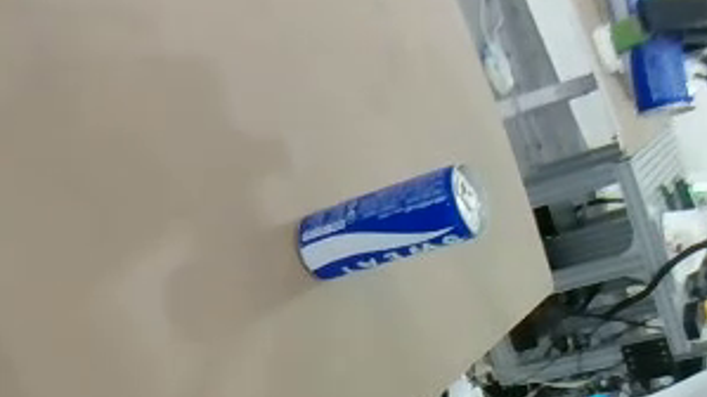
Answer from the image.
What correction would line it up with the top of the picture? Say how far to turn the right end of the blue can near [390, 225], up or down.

turn it down by 19°

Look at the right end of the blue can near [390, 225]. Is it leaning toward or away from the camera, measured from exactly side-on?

toward

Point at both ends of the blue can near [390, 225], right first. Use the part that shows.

[480, 194] and [300, 257]

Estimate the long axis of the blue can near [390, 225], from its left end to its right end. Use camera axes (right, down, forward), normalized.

(0.81, -0.32, -0.49)

